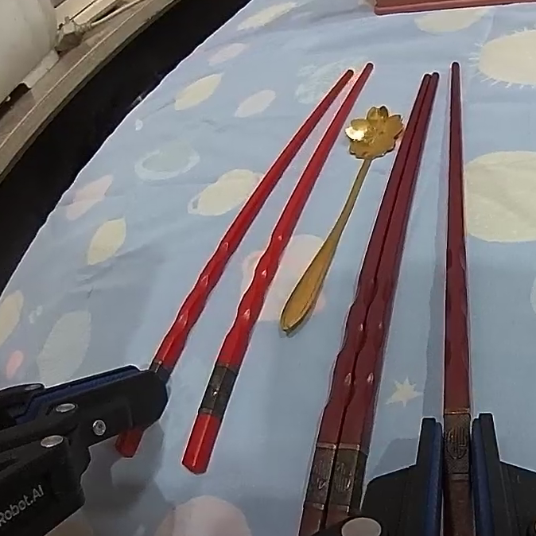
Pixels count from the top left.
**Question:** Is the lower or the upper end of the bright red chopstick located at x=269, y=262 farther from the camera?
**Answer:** Upper

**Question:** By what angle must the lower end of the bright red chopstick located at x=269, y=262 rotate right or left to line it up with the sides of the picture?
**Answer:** Turn it 24 deg right

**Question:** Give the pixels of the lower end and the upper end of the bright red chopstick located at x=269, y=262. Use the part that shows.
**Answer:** x=192, y=472 and x=371, y=64

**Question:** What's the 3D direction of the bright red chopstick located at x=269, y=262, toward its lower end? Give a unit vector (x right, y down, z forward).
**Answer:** [-0.35, 0.79, -0.50]

